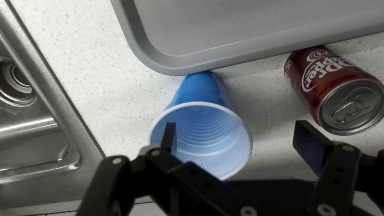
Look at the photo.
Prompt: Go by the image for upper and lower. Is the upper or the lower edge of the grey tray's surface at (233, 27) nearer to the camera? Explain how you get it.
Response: Normal (right, down, forward): [-0.10, 0.51, -0.85]
Result: upper

